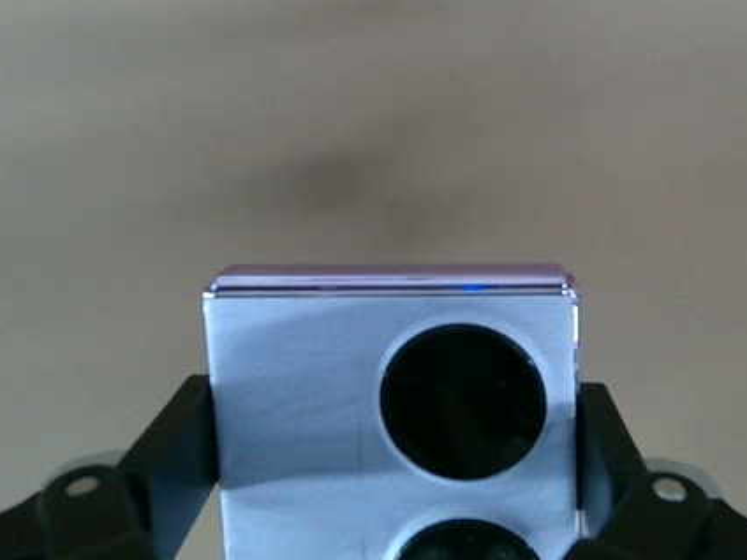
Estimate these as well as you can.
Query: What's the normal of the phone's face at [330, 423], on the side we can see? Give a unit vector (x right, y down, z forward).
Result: (-0.24, 0.25, -0.94)
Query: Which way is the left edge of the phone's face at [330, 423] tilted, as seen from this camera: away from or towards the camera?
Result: away from the camera
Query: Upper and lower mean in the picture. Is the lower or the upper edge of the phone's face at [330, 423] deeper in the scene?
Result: the lower edge
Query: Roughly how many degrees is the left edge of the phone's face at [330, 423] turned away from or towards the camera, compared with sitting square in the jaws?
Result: 8 degrees away from the camera
